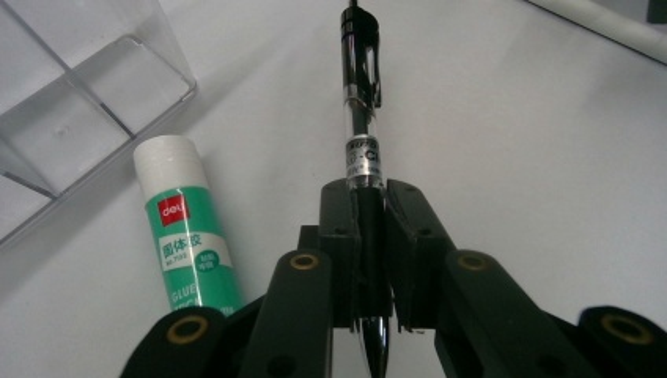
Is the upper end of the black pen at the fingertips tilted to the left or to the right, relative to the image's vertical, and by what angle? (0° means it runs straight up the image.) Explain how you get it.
Ends: upper 354,0; lower 379,377
Result: to the left by 4 degrees

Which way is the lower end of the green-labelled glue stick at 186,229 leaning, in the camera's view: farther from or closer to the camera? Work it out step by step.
Ends: lower 211,321; upper 161,136
Axis, upper to lower (right, down, forward): [0.39, 0.86, -0.33]
Result: closer to the camera

